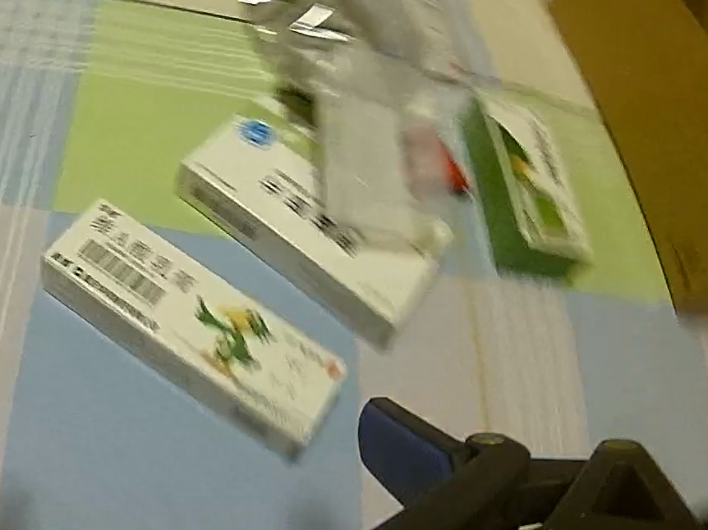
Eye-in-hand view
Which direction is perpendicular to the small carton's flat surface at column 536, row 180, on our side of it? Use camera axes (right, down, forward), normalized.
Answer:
(0.37, -0.48, -0.79)
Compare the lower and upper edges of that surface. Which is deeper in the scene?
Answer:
upper
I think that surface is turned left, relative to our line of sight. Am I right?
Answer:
no
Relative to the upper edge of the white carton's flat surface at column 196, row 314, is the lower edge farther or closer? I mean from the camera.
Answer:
closer
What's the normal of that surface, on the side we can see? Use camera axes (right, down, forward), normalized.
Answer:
(0.39, -0.47, -0.79)
